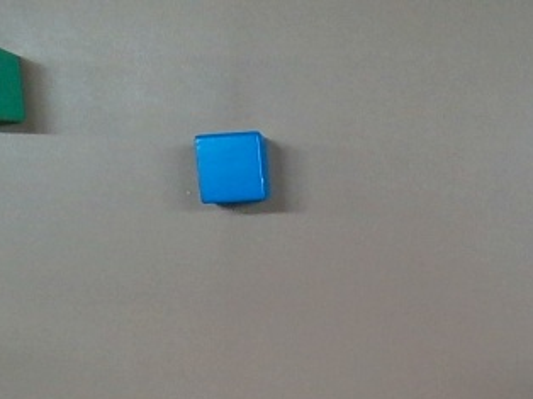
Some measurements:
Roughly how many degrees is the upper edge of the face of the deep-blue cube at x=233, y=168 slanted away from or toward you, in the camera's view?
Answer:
1° toward me.
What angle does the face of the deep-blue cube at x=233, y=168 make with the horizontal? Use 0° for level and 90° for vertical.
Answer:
3°.
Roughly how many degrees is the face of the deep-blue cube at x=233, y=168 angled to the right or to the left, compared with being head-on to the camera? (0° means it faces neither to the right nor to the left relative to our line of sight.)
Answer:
9° to the left.
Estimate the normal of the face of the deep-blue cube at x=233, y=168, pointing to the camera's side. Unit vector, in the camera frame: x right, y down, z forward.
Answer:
x=-0.10, y=0.06, z=-0.99
